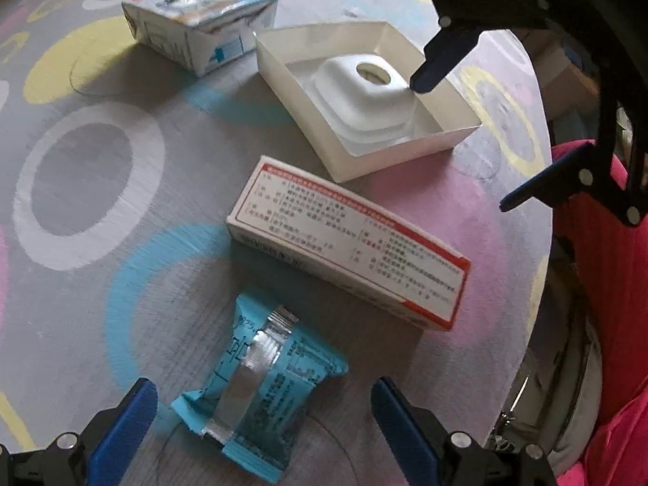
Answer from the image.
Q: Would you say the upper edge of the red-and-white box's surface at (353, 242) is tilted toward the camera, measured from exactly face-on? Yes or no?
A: no
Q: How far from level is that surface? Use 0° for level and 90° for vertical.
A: 3 degrees
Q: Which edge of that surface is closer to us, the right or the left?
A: left
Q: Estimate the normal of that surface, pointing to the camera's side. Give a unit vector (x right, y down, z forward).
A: x=0.18, y=-0.26, z=-0.95
